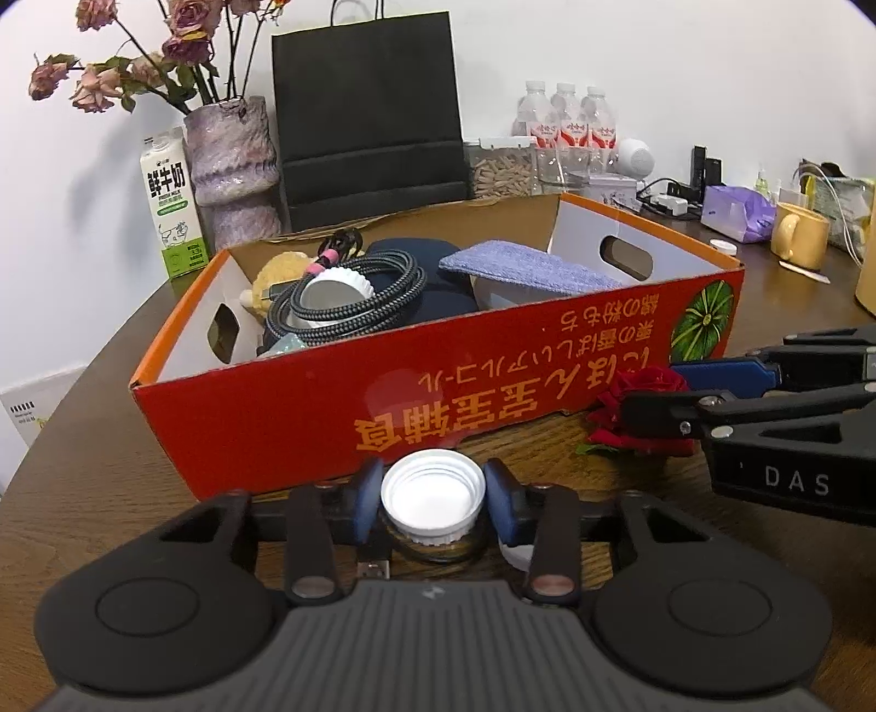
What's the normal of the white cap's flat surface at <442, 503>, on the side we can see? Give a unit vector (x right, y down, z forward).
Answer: [-0.08, -0.78, -0.62]
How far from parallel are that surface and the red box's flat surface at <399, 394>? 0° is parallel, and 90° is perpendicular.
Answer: 86 degrees.
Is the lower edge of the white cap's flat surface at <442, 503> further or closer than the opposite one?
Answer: Closer.
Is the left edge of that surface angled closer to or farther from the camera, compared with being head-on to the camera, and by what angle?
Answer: 5 degrees farther from the camera.
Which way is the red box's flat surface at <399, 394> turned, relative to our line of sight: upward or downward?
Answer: Downward.
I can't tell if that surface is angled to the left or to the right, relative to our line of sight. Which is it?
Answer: To the right.
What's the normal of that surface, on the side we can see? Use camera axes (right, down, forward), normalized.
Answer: [0.28, 0.52, -0.80]
